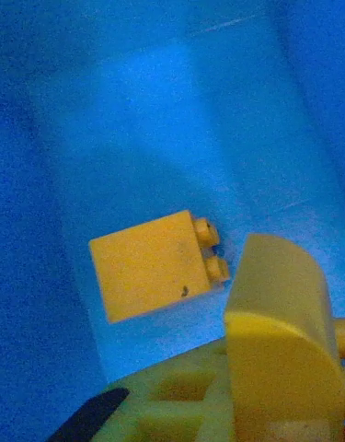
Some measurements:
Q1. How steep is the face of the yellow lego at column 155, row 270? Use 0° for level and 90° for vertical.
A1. 0 degrees

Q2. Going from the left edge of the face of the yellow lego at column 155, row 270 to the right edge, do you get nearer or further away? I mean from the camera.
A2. nearer

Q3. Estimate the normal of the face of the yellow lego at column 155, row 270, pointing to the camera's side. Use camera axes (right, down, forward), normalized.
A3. (-0.28, -0.15, -0.95)

